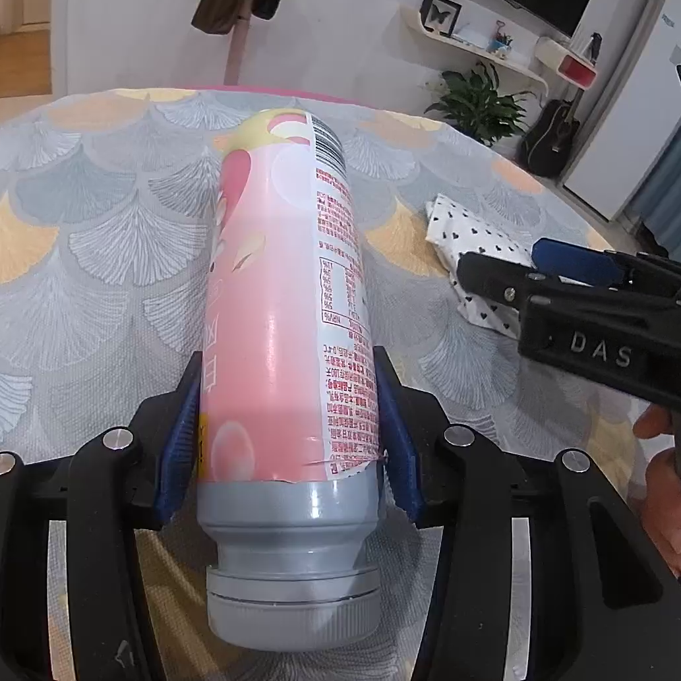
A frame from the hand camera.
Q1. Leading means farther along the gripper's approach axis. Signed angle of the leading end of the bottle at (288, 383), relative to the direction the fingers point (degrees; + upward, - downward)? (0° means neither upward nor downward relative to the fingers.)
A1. 41

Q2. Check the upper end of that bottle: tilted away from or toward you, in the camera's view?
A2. away

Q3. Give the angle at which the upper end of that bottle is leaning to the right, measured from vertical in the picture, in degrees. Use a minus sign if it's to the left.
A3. -3

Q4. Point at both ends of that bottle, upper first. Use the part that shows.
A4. (275, 109) and (304, 650)

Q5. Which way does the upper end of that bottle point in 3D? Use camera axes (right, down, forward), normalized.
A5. x=-0.11, y=-0.92, z=0.37

